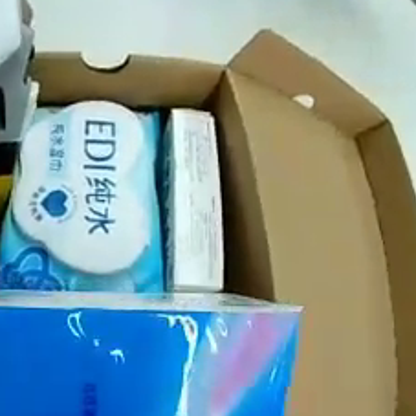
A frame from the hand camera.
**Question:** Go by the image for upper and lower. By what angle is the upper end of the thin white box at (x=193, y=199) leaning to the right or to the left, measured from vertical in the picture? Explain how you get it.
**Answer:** Ends: upper (x=188, y=108); lower (x=193, y=290)
Result: 2 degrees left

